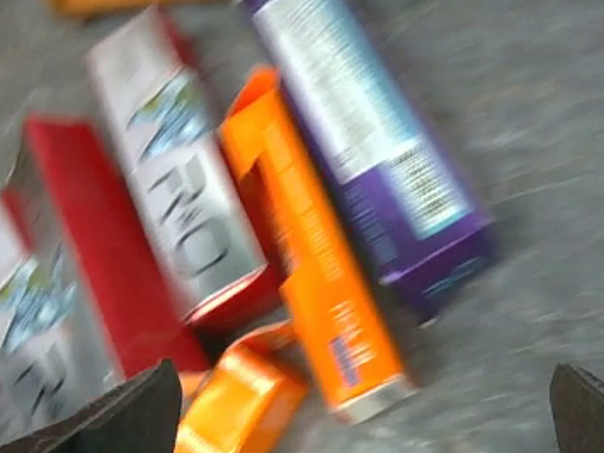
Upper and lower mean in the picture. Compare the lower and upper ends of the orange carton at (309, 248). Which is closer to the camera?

Lower

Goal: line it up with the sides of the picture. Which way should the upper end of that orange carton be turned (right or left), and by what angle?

Turn it 21 degrees right

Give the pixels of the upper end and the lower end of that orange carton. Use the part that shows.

(243, 74) and (373, 416)

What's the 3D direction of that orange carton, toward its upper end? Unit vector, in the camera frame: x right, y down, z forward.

x=-0.31, y=-0.83, z=0.47

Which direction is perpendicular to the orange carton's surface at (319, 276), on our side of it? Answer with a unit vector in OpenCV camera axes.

x=-0.44, y=-0.32, z=-0.84

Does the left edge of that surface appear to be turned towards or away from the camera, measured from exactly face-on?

Away

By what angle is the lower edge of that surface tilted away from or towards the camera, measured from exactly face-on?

16 degrees towards

